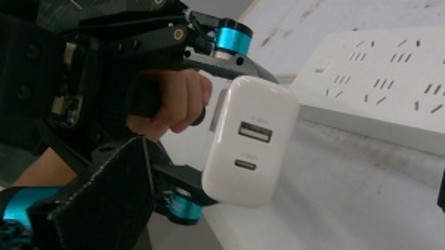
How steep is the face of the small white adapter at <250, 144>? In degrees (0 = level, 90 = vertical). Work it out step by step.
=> Normal (right, down, forward): (-0.03, 0.07, -1.00)
Up: (-0.68, -0.57, -0.45)
Result: 65 degrees
